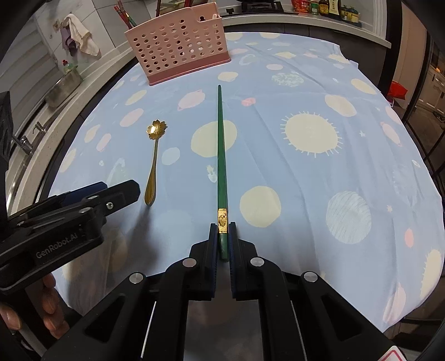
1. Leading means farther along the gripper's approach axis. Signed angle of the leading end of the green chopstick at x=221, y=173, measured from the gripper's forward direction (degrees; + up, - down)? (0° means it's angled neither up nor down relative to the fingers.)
45
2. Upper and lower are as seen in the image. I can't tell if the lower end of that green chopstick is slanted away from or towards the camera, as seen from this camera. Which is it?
towards
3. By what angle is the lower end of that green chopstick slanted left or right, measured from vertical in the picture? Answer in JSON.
{"direction": "right", "degrees": 1}
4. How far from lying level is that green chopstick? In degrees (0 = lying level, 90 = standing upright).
1°
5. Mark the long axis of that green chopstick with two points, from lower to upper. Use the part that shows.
x=223, y=262 and x=219, y=85
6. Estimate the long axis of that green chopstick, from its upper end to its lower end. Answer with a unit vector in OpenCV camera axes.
(0.02, 0.85, -0.53)
